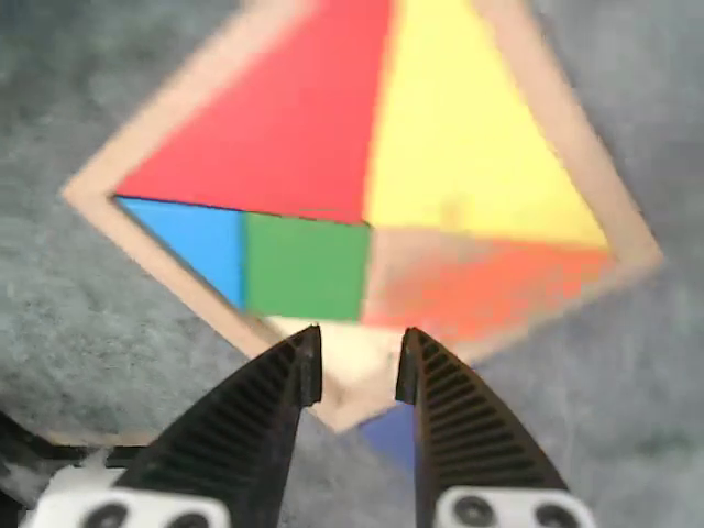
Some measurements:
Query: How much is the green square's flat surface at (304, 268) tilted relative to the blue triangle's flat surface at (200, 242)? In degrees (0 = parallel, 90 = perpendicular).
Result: 2 deg.
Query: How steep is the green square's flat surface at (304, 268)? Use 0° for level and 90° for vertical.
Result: 2 deg.
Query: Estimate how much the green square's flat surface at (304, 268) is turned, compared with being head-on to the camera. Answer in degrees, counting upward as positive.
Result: -33
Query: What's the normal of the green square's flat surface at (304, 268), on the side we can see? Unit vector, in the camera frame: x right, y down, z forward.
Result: [-0.05, 0.52, -0.85]
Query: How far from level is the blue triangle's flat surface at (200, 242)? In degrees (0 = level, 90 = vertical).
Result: 2 deg.
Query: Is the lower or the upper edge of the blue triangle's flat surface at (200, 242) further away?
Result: The lower edge.
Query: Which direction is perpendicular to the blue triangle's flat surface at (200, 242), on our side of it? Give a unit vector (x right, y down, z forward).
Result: [-0.02, 0.53, -0.85]
